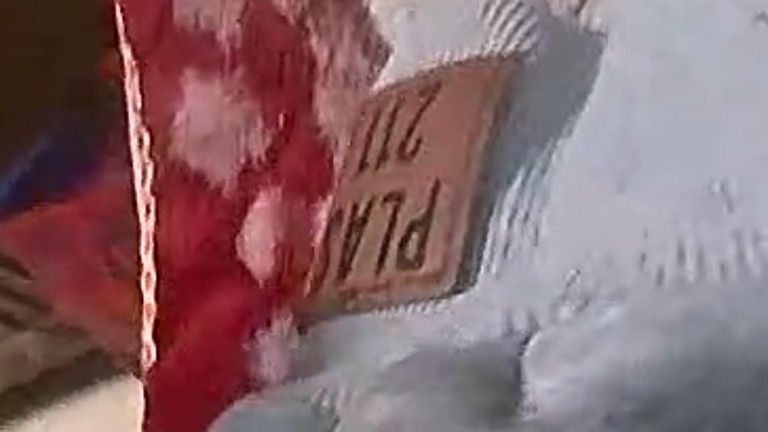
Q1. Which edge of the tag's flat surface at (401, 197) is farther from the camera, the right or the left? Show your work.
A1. Normal (right, down, forward): x=-0.76, y=-0.34, z=-0.55
Result: Left

